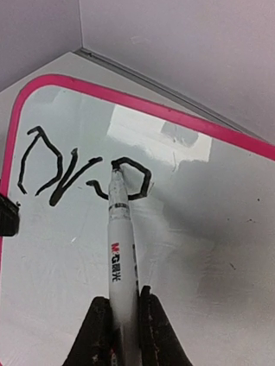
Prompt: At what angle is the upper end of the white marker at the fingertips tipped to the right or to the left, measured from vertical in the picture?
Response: to the left by 3 degrees

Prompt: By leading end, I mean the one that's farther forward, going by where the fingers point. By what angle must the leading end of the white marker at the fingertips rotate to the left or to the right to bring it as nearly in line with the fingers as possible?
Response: turn it to the right by 3 degrees

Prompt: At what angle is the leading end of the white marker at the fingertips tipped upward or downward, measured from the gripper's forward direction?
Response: upward by 12 degrees

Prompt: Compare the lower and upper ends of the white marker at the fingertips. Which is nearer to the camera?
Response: the lower end

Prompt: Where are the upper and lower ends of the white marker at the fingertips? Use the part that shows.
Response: x=116, y=165 and x=128, y=365

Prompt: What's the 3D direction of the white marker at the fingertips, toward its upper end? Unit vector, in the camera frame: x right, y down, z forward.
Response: [-0.09, -0.68, 0.73]

